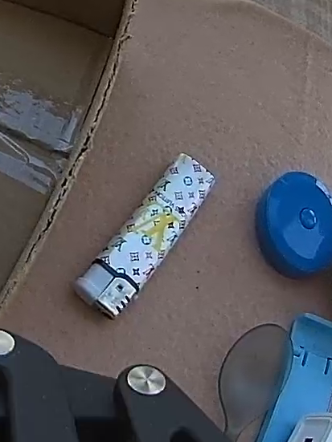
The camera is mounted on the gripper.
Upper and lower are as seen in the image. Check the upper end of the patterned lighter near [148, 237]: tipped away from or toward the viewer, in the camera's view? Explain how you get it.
Ends: upper [200, 162]; lower [91, 308]
Axis, lower to upper (right, down, forward): x=0.52, y=-0.70, z=0.49
Result: away from the viewer
